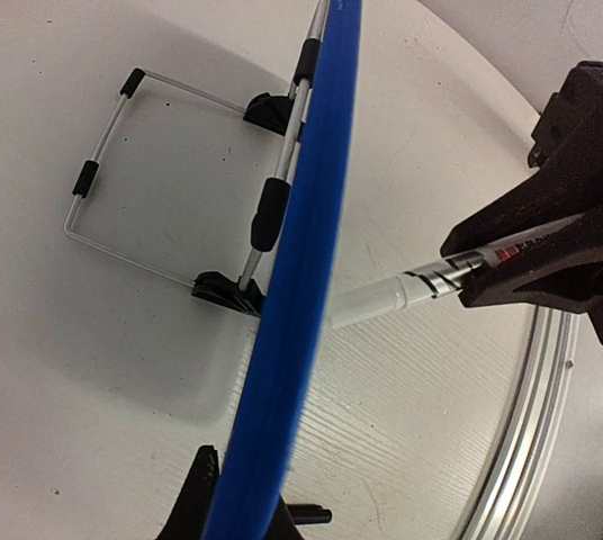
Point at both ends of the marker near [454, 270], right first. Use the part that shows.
[579, 214] and [326, 319]

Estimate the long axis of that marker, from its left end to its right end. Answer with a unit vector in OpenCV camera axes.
(0.94, -0.32, 0.08)

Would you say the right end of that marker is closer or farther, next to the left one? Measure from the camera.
Farther

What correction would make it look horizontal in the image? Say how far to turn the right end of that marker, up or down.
Turn it down by 23°

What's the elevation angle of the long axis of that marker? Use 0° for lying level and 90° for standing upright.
23°

